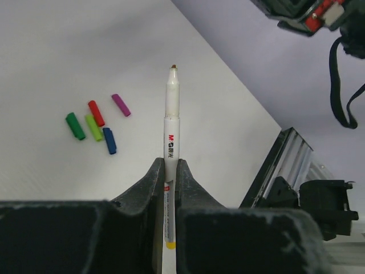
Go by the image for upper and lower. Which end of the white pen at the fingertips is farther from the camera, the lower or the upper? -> The lower end
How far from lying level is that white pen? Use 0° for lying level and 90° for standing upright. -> 35 degrees
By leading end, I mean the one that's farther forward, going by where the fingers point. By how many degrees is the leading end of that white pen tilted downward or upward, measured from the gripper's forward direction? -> Upward by 52 degrees
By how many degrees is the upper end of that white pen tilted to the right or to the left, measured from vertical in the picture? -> To the right by 2 degrees
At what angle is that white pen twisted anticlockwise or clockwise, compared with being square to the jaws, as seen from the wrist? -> Clockwise by 4 degrees
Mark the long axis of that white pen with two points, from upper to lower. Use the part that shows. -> (174, 65) and (168, 248)
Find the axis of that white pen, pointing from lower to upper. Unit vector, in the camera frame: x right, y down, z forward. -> x=0.04, y=-0.98, z=-0.20
